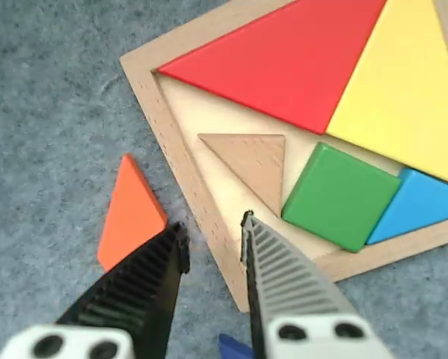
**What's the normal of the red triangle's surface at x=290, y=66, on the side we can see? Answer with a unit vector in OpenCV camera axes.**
[-0.03, 0.22, -0.97]

